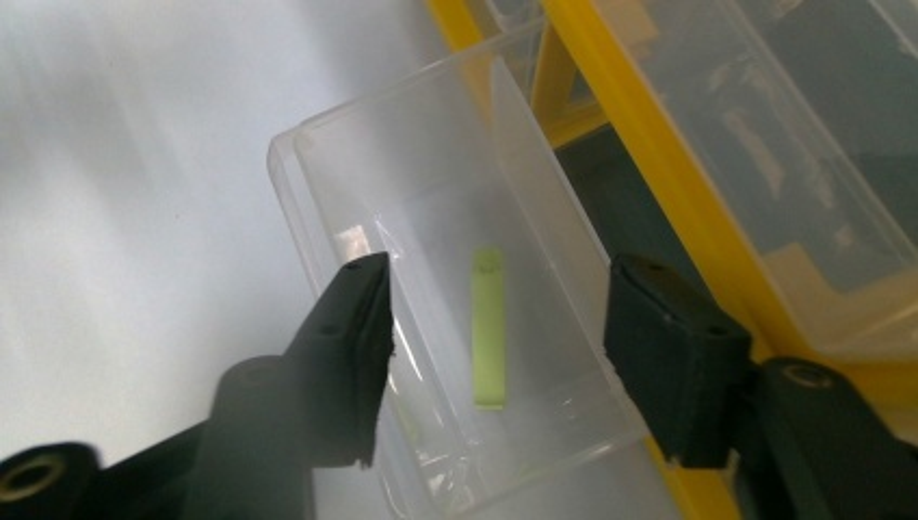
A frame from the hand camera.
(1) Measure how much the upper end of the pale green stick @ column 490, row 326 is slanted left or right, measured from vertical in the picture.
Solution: 1° right
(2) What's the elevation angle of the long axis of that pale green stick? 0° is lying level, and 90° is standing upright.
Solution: 2°
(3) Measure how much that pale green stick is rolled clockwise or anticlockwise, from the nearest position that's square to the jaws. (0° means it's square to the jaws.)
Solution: 1° clockwise
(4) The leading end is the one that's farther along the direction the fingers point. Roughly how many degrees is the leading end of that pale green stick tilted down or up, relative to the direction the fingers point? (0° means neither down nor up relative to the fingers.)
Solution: 60° up
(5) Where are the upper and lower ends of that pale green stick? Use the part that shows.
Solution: column 491, row 248 and column 489, row 408
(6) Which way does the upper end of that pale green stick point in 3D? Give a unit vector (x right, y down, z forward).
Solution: x=0.02, y=-0.98, z=0.20
